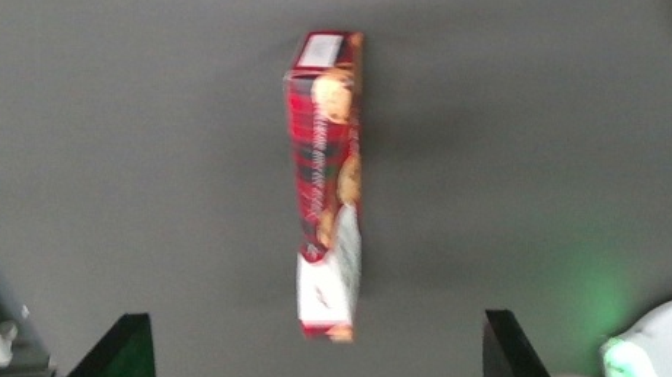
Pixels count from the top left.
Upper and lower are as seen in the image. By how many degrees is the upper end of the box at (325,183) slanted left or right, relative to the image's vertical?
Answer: 2° left.
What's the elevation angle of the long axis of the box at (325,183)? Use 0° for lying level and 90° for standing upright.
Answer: 3°.
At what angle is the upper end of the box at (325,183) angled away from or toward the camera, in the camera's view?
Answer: 33° toward the camera.
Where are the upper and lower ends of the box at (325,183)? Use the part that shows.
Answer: (321,31) and (330,341)
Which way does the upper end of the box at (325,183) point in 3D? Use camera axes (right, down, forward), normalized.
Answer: x=-0.02, y=-0.85, z=-0.52
